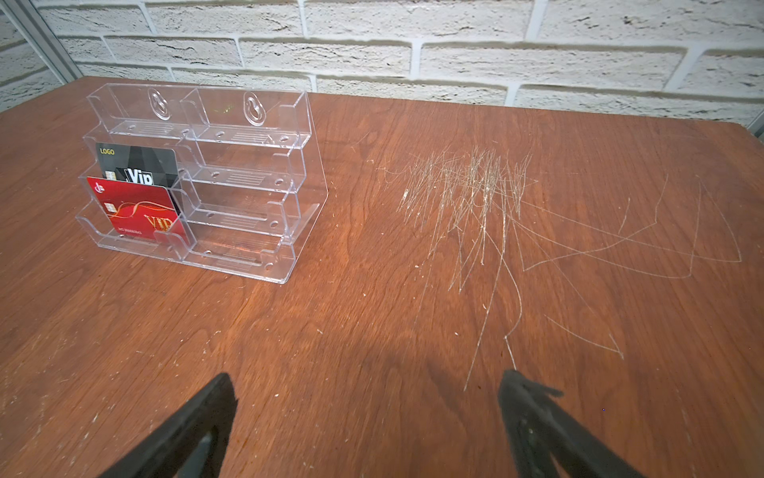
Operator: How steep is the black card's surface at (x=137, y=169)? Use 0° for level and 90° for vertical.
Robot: 65 degrees
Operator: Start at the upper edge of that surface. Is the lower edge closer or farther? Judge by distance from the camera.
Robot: farther
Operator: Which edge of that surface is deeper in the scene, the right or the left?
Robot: left
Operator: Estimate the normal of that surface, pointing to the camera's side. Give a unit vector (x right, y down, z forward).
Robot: x=-0.09, y=0.42, z=-0.90
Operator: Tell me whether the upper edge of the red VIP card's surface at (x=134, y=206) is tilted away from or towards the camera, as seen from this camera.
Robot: towards
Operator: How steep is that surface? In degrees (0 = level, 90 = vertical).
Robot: 72 degrees
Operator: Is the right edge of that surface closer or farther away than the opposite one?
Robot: closer
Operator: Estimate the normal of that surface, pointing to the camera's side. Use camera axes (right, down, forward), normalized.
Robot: x=-0.16, y=0.52, z=-0.84
